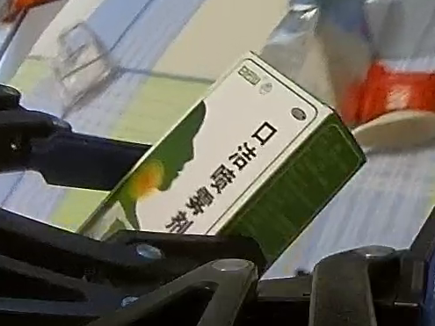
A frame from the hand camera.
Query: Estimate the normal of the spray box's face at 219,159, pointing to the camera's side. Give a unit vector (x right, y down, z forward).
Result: [-0.52, -0.52, -0.68]
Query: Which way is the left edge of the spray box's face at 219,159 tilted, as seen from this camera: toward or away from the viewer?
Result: away
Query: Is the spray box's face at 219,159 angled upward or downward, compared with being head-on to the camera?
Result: up
